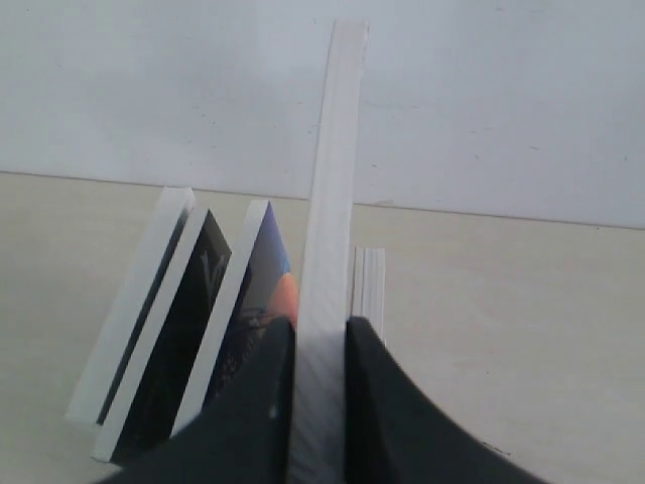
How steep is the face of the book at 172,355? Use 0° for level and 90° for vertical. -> 86°.
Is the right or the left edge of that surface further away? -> Right.
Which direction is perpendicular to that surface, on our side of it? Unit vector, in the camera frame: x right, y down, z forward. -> (0.97, 0.08, -0.22)
